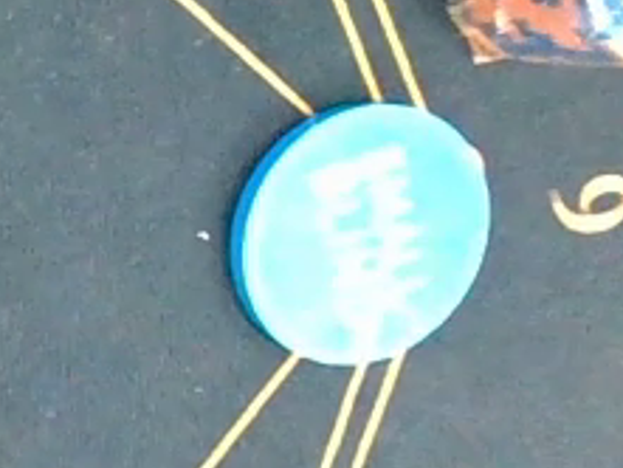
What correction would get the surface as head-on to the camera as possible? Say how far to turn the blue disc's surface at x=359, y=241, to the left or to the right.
Turn it 32° left
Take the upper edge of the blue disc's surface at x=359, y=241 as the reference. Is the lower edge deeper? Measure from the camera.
Yes
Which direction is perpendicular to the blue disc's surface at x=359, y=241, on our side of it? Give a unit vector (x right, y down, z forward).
[0.50, 0.19, -0.84]
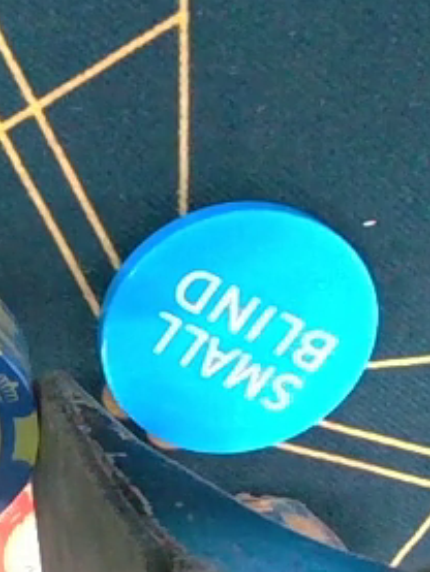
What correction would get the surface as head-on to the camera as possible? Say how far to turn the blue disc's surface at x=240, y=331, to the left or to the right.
Turn it 19° left
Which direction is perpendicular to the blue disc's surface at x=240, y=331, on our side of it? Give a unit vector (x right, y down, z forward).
[0.28, 0.39, -0.88]
